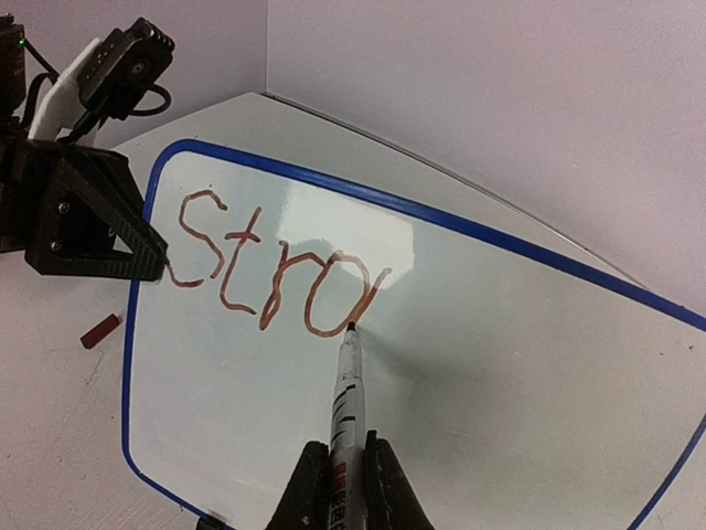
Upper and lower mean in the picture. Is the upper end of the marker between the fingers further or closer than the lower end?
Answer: further
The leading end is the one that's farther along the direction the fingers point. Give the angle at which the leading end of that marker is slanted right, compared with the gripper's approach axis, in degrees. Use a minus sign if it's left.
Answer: 1
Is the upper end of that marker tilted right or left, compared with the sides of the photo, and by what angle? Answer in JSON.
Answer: {"direction": "right", "degrees": 1}
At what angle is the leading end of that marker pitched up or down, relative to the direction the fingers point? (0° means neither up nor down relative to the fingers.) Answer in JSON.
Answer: {"direction": "down", "degrees": 6}
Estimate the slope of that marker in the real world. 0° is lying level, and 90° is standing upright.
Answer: 24°
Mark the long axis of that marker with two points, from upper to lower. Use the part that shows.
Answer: (351, 322) and (347, 529)
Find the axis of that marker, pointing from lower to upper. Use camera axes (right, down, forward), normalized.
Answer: (0.00, -0.35, 0.94)
